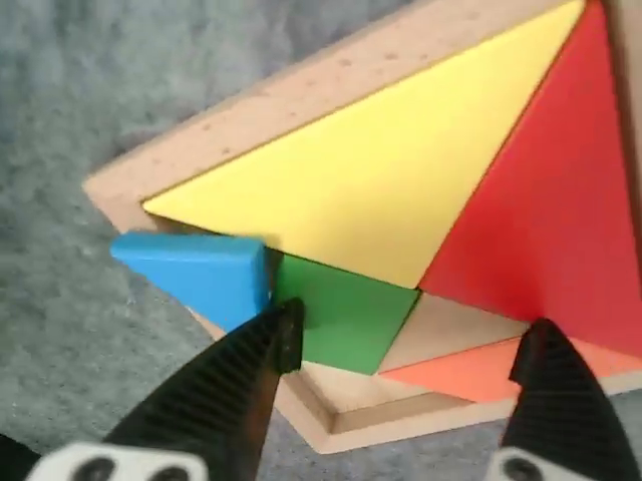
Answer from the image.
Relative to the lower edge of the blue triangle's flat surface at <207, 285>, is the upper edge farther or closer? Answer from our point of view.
closer
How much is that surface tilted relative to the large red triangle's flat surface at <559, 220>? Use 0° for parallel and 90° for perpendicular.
11 degrees
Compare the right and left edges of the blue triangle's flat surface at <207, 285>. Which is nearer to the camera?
right
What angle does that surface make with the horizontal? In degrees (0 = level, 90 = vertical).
13 degrees
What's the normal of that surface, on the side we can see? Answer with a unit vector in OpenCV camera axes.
(-0.09, 0.76, -0.64)
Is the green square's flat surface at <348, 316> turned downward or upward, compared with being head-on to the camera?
down
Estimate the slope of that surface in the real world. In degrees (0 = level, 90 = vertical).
3 degrees
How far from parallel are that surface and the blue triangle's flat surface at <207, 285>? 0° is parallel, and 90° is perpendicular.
11 degrees
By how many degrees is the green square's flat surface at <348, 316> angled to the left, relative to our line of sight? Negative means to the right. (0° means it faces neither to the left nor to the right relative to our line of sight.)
3
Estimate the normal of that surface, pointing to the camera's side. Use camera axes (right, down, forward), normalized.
(-0.08, 0.62, -0.78)
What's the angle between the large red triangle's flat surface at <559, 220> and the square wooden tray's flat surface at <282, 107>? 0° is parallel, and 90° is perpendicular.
1 degree
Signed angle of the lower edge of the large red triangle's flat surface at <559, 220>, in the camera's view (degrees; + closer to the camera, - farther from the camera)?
-39
